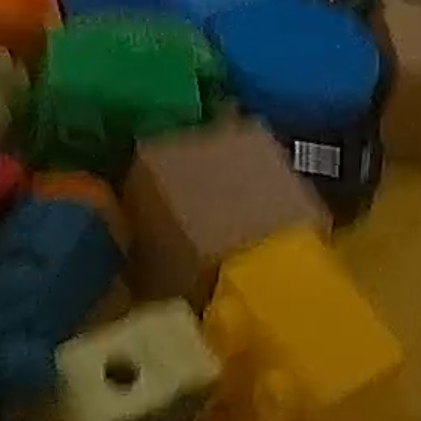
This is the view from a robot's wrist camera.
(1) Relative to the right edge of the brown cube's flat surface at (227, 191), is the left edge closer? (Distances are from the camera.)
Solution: Yep.
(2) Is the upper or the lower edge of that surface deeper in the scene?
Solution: The upper edge.
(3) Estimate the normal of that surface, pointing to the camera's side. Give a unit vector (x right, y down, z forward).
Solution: (0.22, -0.69, -0.69)
